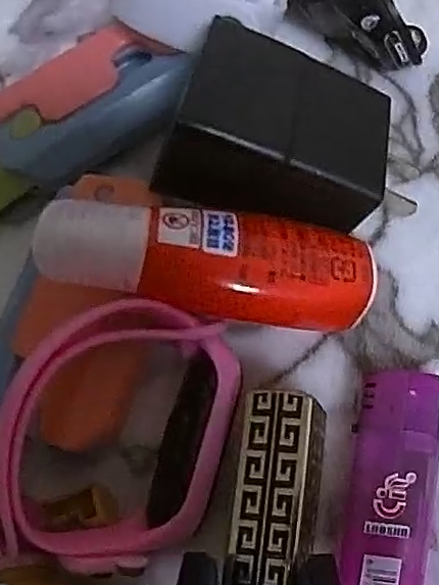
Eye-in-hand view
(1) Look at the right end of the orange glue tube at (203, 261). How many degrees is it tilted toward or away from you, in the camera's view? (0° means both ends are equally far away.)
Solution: 5 degrees away from me
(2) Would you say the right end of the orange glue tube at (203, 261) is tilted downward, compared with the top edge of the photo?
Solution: yes
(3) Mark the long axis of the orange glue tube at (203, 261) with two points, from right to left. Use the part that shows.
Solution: (373, 296) and (33, 234)
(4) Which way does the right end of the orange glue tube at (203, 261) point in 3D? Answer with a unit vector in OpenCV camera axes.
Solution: x=0.98, y=0.18, z=0.11
